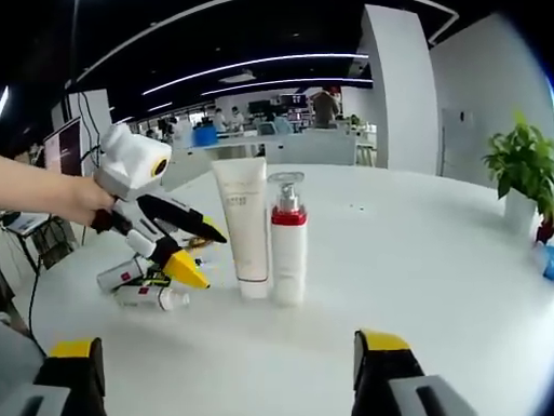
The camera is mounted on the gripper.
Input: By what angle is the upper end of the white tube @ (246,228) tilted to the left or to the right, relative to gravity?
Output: 0 deg.
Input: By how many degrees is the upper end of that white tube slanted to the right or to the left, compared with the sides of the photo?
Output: Left by 6 deg.
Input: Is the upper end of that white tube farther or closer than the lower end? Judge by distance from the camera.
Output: Closer.
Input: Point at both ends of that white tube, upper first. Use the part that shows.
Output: (238,158) and (254,298)
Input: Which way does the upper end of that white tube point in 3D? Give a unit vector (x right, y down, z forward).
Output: x=-0.06, y=-0.95, z=-0.31
